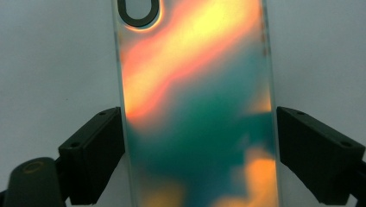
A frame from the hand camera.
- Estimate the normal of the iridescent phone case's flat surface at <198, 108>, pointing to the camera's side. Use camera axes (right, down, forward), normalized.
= [-0.03, 0.01, -1.00]
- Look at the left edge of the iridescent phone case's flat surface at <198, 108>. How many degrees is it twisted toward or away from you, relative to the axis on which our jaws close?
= 2 degrees away from me.
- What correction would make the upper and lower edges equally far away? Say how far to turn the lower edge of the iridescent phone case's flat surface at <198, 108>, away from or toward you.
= Turn it 2 degrees toward me.
